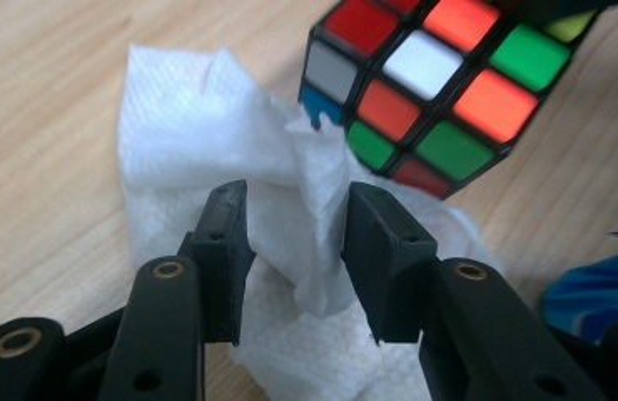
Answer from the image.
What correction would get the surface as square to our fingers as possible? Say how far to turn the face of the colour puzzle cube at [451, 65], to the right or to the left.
0°.
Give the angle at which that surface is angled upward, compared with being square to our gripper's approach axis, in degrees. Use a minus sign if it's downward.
35
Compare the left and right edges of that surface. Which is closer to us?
Left.
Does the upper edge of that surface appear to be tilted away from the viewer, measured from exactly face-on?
Yep.
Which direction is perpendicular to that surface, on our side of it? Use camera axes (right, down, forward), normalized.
(0.12, -0.30, -0.94)
